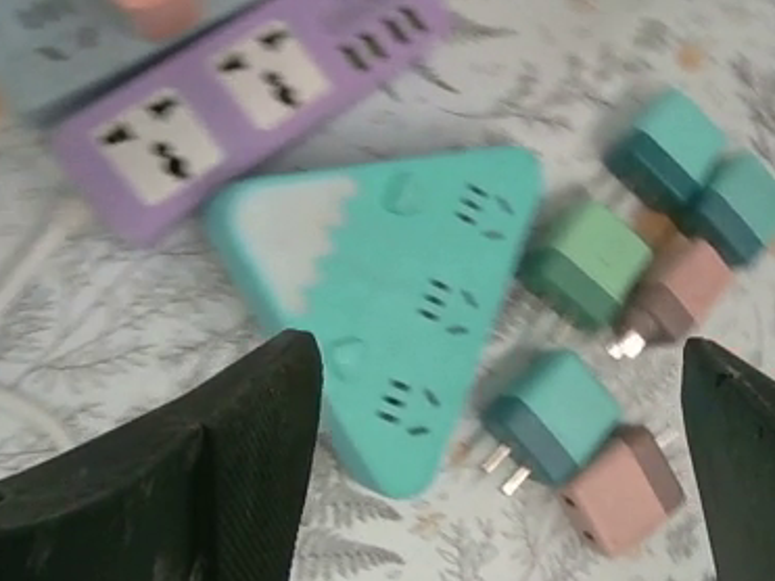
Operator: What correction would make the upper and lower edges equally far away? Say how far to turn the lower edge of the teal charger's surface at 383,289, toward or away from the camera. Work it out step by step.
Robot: Normal (right, down, forward): (0.39, -0.01, -0.92)
Result: turn it away from the camera by 1°
